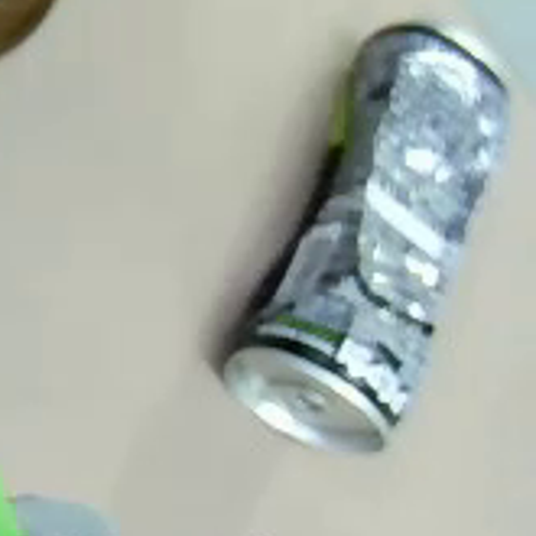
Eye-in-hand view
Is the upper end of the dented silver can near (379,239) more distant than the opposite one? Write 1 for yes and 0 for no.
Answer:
1
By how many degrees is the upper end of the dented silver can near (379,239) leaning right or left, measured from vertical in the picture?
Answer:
right by 23°
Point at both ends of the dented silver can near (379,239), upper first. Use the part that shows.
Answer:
(455,35) and (286,435)
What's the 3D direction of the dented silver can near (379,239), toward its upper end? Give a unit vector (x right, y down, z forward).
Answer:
(0.42, -0.81, 0.40)
